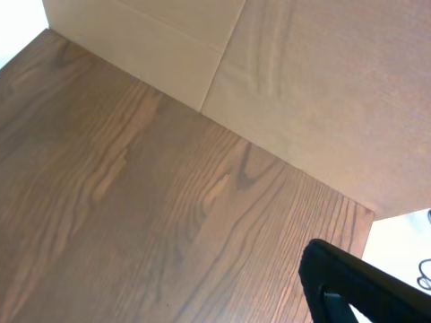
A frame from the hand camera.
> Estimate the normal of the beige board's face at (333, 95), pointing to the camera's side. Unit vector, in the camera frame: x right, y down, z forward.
(-0.44, 0.77, -0.47)
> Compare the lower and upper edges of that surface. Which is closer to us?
upper
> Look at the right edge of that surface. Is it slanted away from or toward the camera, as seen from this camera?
toward
